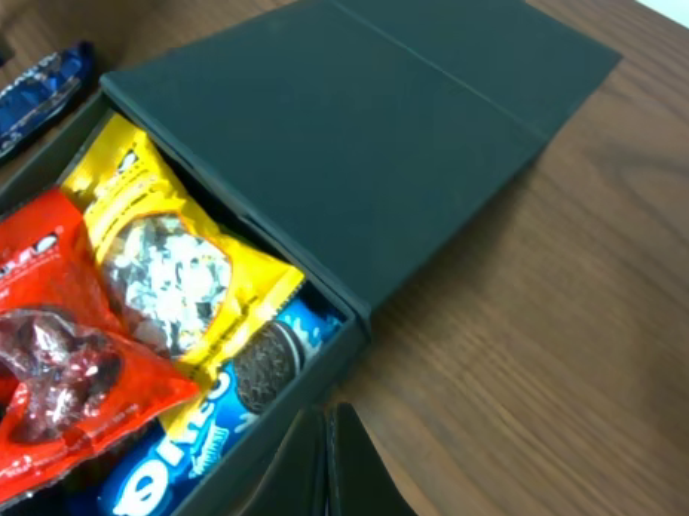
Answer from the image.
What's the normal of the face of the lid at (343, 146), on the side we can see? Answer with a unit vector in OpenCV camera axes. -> [0.19, -0.57, -0.80]
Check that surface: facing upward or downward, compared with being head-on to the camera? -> Up.
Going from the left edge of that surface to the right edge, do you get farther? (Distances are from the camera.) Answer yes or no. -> Yes.
